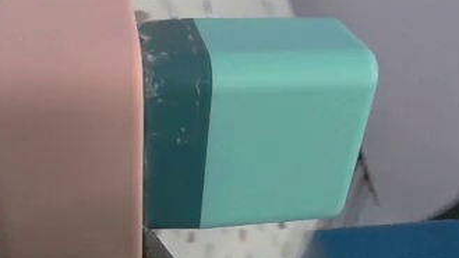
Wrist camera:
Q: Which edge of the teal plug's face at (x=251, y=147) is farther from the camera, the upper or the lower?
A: lower
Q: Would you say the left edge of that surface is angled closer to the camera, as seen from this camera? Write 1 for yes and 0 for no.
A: 1
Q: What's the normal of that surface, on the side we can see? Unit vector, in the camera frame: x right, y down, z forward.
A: [0.21, 0.51, -0.83]
